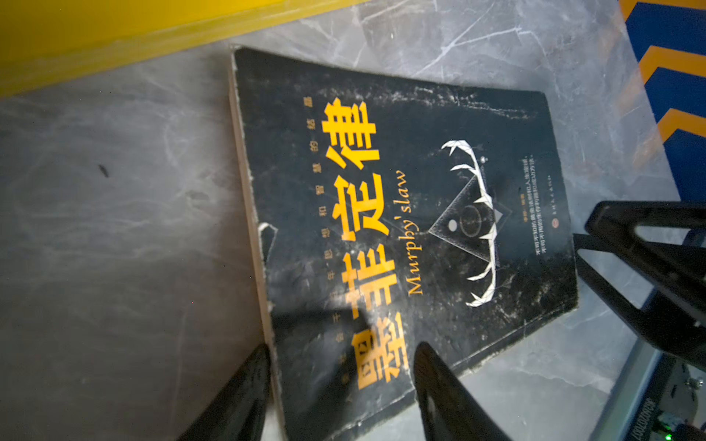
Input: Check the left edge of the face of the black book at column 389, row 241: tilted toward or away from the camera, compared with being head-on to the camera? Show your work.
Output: Normal (right, down, forward): (0.47, -0.06, -0.88)
Result: toward
